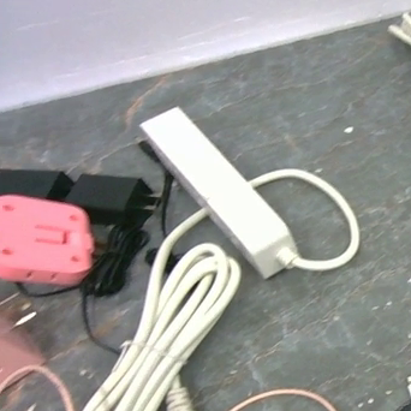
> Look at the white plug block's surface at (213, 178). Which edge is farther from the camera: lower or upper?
The upper edge
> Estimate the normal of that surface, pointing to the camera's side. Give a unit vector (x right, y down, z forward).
x=-0.37, y=-0.55, z=-0.75
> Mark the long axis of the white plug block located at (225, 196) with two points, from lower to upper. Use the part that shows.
(286, 266) and (156, 115)
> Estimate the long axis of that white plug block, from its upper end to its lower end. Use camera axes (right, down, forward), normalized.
x=0.45, y=0.62, z=-0.64
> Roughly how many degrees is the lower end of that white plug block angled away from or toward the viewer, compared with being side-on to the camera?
Toward the viewer by 41°
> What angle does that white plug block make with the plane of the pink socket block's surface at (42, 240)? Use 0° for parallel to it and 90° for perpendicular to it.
13°
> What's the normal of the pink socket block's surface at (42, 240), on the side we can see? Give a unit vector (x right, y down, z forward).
x=0.29, y=-0.62, z=-0.73
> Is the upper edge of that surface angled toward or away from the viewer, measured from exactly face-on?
Away from the viewer
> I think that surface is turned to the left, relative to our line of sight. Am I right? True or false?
False
